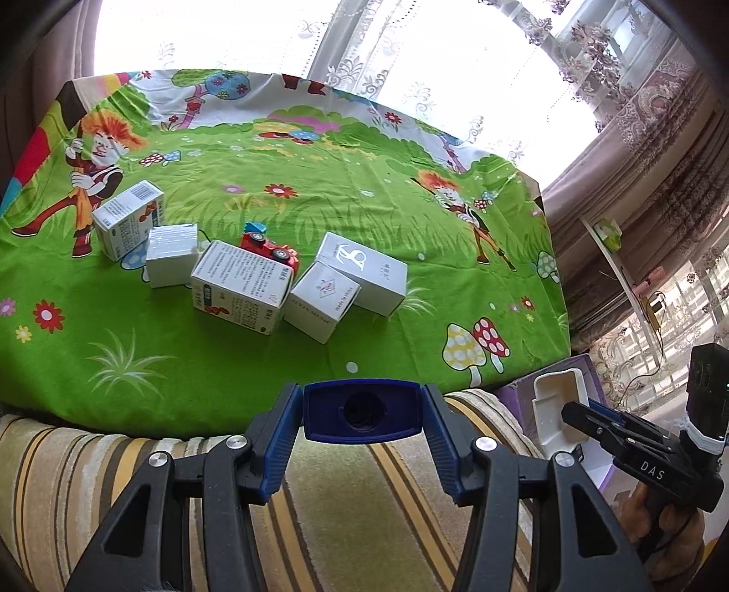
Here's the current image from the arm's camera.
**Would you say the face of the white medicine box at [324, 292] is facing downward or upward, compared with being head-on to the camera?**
upward

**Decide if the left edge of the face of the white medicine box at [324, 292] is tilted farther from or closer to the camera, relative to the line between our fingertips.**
closer to the camera

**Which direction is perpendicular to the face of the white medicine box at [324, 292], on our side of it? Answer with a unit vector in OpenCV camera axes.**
[0.34, -0.55, -0.76]

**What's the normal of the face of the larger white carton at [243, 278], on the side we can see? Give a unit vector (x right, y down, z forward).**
[0.42, -0.55, -0.73]

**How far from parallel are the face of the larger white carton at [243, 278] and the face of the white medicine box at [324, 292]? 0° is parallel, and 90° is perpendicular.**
5 degrees

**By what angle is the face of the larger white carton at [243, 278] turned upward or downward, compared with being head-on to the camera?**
37 degrees upward

